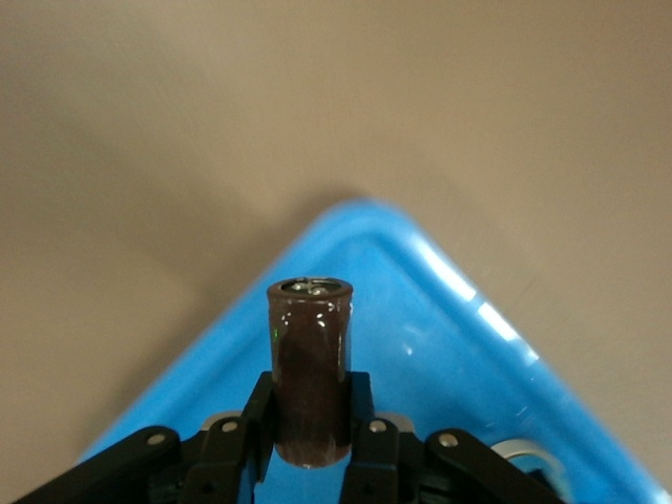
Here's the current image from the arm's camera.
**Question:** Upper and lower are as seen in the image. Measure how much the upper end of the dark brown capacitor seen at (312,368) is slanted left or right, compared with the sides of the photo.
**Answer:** 0 degrees

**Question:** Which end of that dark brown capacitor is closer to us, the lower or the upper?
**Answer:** upper

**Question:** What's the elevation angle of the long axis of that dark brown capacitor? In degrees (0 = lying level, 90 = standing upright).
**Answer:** 1 degree

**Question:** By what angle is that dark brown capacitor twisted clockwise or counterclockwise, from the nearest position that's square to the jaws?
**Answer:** 2 degrees clockwise

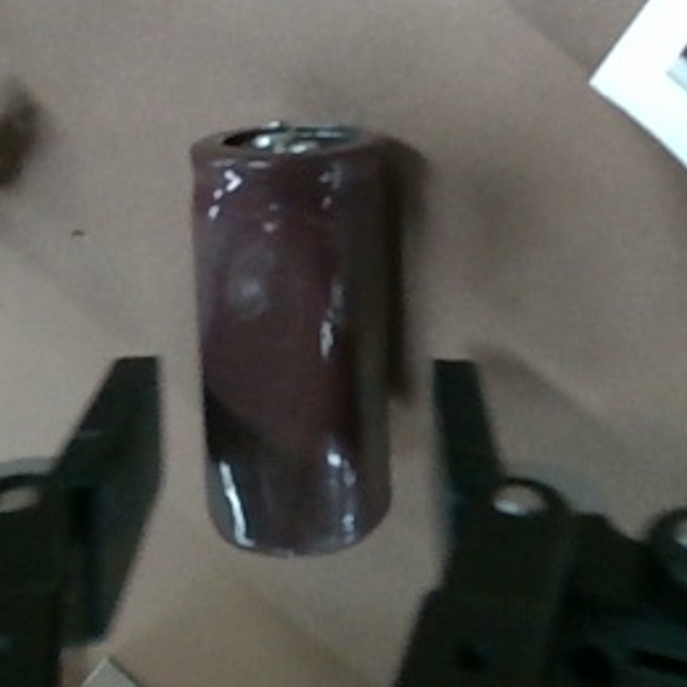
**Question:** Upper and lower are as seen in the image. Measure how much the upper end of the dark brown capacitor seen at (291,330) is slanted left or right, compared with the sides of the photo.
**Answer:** 3 degrees left

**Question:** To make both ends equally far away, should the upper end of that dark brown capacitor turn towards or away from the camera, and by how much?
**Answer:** turn it 19 degrees away from the camera

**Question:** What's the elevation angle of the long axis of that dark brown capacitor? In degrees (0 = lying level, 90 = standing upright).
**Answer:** 2 degrees

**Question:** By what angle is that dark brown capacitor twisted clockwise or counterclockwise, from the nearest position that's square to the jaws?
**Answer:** 1 degree counterclockwise

